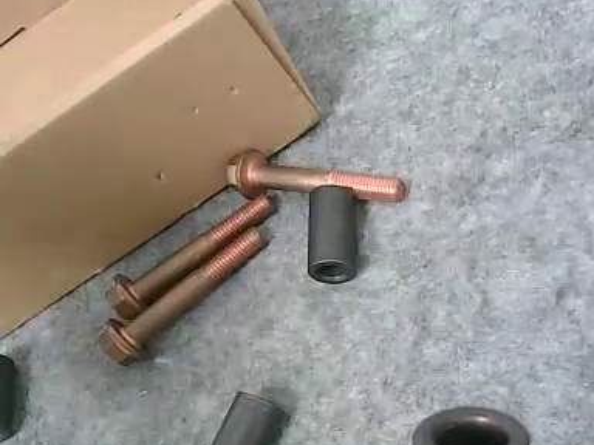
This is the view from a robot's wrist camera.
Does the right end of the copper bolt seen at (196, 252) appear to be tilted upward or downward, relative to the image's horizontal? Up.
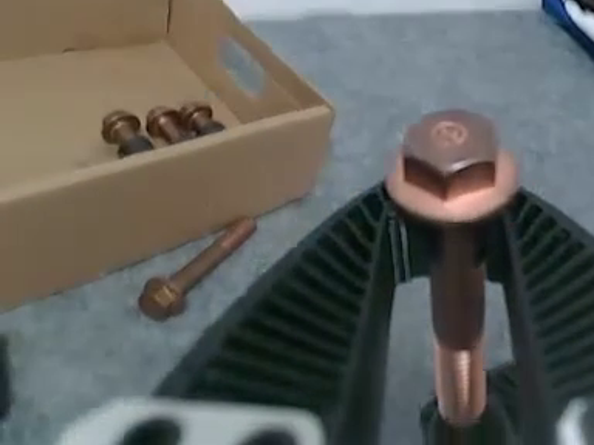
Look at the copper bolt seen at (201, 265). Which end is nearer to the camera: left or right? Left.
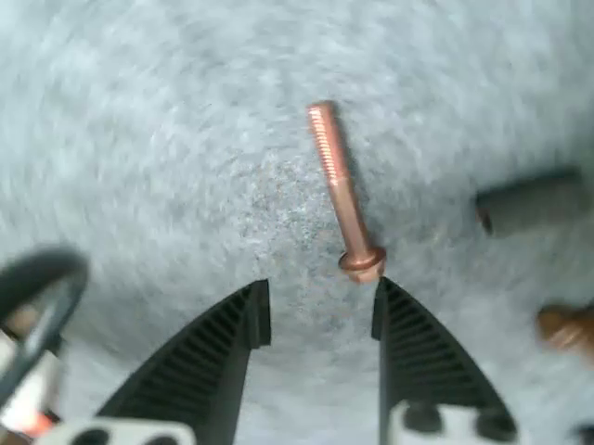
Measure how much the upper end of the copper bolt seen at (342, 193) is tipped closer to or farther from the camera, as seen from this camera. 20° closer.
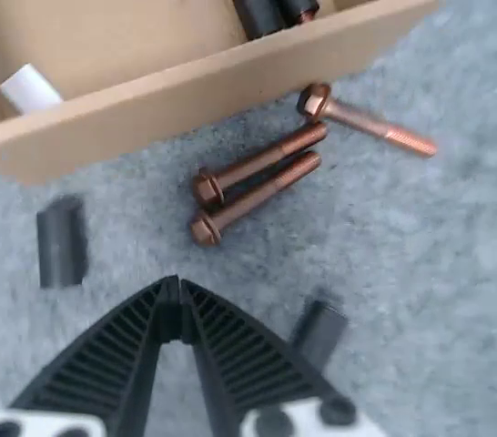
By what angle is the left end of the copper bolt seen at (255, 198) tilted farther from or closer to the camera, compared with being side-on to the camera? 23° closer.
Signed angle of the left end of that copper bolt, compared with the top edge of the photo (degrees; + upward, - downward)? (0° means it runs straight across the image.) -33
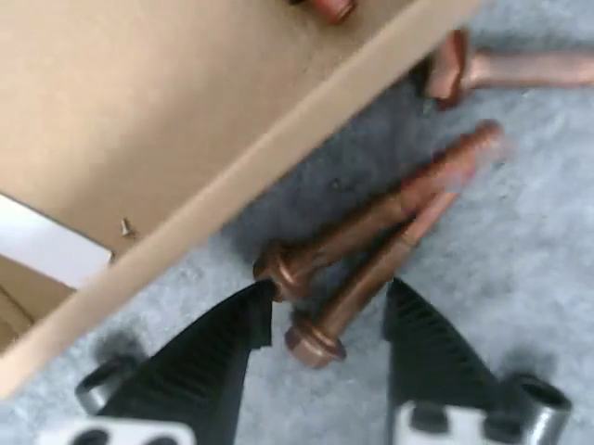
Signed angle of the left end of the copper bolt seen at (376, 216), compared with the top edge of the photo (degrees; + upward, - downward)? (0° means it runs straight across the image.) -33
